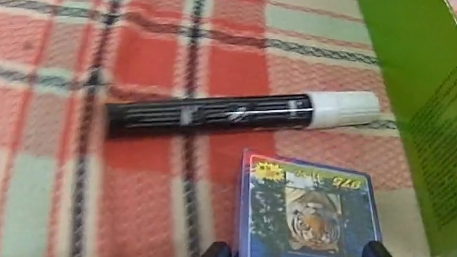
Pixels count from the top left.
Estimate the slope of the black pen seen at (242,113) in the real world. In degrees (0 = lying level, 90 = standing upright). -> 2 degrees.
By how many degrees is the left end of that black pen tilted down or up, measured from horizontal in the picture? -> 2 degrees down.
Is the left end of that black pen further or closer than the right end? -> Closer.
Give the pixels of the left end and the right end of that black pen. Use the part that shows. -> (106,120) and (379,108)
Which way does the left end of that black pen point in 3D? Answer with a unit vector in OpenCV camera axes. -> [-0.95, 0.05, -0.29]
